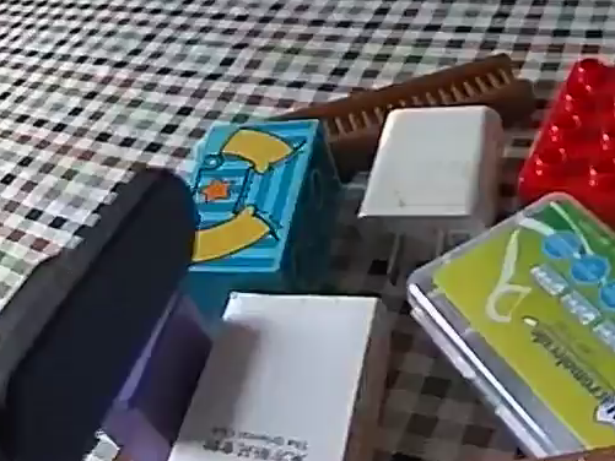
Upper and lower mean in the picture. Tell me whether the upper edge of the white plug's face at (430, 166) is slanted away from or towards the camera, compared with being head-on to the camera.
away from the camera
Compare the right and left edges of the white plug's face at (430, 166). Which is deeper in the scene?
the left edge
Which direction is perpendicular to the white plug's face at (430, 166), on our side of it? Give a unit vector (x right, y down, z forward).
x=-0.32, y=-0.64, z=-0.70
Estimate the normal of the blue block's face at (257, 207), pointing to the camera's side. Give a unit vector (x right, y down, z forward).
x=-0.29, y=-0.66, z=-0.69
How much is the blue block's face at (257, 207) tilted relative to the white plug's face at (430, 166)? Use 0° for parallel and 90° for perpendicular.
2°
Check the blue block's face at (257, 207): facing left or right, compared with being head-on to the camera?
left
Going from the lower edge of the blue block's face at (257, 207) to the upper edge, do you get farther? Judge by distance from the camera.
yes
